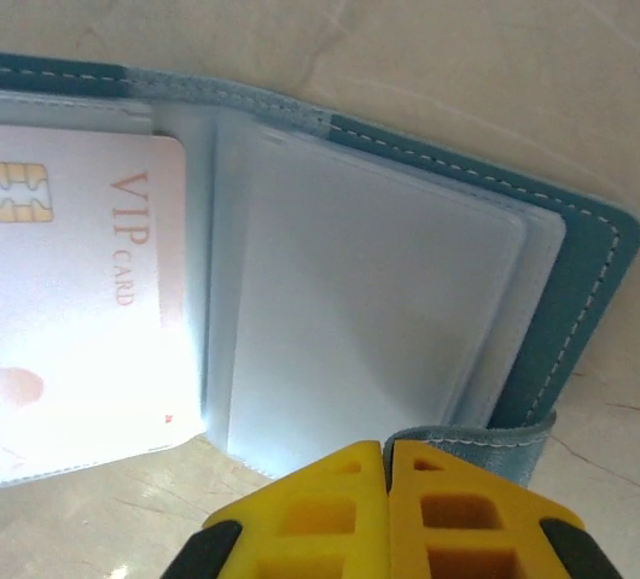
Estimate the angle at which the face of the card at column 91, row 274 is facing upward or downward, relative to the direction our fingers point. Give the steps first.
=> Normal (right, down, forward): (0.43, 0.46, -0.78)
Fingers: (0.12, -0.44, 0.89)
Result: down by 7°
